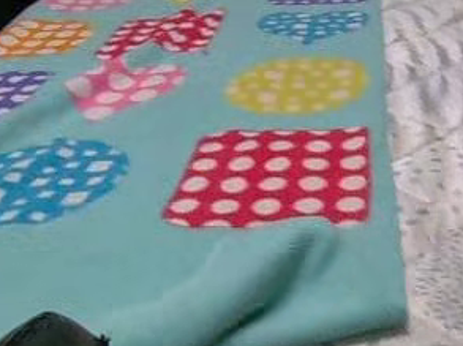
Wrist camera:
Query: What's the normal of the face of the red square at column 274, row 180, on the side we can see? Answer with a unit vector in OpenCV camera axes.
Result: (-0.10, -0.88, -0.46)
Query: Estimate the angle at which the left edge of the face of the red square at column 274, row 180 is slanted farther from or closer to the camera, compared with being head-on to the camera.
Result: farther by 7 degrees
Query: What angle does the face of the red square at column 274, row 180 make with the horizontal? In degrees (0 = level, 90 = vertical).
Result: 1 degree
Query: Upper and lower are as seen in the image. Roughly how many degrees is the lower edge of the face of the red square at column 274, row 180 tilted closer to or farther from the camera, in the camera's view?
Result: closer by 62 degrees
